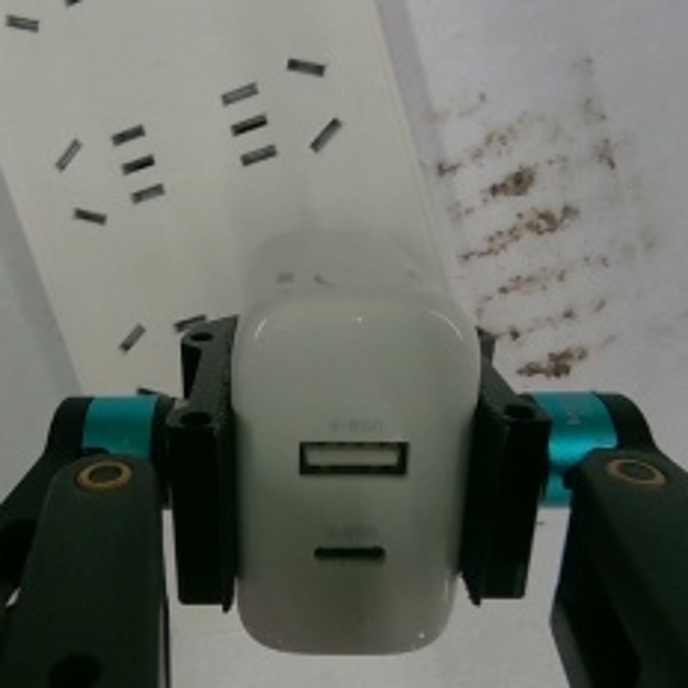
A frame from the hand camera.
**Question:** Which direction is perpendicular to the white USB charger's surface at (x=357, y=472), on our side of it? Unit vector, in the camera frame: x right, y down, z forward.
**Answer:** (0.09, 0.28, -0.96)

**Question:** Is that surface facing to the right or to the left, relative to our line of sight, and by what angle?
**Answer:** Right by 6°.

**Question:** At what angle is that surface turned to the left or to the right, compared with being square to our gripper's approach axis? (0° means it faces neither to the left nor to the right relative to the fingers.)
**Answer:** Left by 2°.

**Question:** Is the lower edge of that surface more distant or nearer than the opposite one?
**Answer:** More distant.

